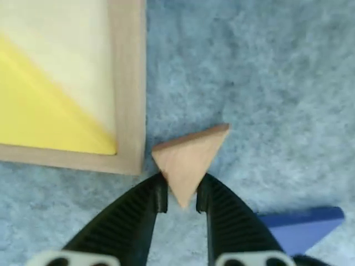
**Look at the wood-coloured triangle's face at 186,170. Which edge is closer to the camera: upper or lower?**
Upper

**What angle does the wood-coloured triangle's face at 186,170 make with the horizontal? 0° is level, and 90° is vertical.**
1°

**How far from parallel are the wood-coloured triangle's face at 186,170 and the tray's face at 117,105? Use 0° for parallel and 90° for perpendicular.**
2°

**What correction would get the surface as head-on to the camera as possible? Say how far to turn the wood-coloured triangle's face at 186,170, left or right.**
Turn it right by 4°

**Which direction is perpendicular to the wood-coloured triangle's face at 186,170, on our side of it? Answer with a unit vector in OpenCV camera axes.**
x=-0.08, y=0.47, z=-0.88

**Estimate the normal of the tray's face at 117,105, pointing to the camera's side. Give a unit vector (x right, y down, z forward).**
x=-0.12, y=0.45, z=-0.88

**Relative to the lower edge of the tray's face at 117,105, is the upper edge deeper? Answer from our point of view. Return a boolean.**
False

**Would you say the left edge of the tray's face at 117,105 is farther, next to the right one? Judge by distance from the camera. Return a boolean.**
True

